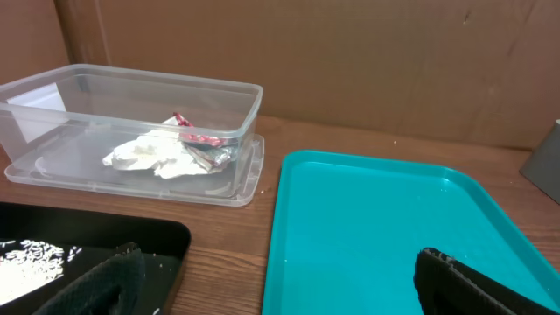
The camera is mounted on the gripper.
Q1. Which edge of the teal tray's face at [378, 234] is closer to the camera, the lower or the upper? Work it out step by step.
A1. Normal (right, down, forward): x=0.09, y=-0.85, z=-0.51
Result: Lower.

